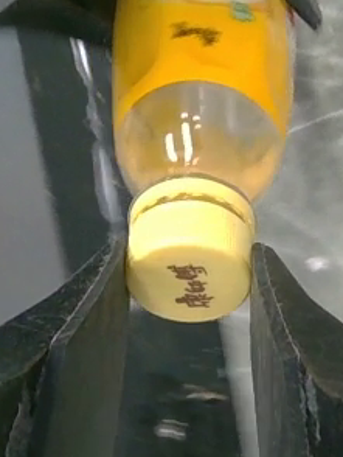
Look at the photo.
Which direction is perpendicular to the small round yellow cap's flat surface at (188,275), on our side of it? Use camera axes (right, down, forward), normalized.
x=-0.03, y=0.62, z=-0.78
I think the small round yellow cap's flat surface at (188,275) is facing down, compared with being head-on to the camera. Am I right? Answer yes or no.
Yes.
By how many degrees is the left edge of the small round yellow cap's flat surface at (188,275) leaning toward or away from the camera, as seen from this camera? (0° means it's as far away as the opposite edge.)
0 degrees.
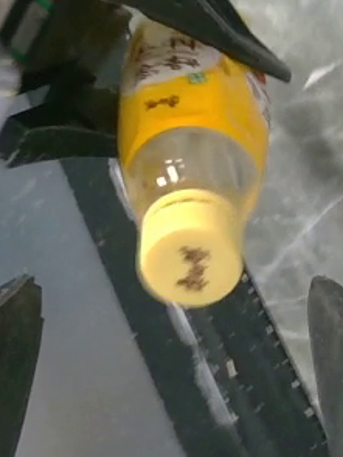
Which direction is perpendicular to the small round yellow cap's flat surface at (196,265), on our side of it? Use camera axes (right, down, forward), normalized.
x=-0.05, y=0.49, z=-0.87
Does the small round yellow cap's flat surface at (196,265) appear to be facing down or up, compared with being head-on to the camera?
Down.
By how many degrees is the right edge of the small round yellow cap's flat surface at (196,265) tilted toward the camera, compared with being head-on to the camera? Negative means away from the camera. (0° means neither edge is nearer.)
1
